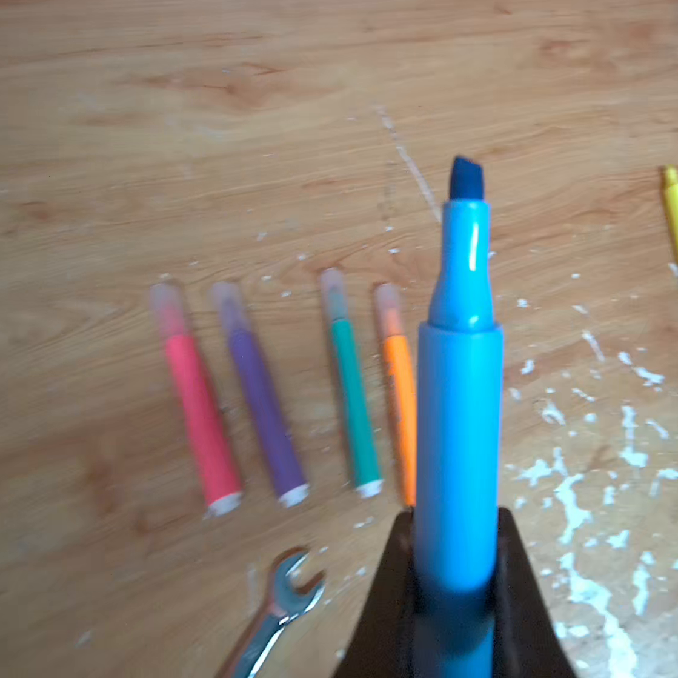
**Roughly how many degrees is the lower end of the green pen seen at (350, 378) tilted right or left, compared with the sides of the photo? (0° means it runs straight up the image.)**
right by 10°

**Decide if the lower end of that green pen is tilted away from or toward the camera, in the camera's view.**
toward

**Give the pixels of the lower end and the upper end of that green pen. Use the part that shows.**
(371, 496) and (330, 268)

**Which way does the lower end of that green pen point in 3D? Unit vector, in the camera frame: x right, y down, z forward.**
(0.18, 0.91, -0.37)

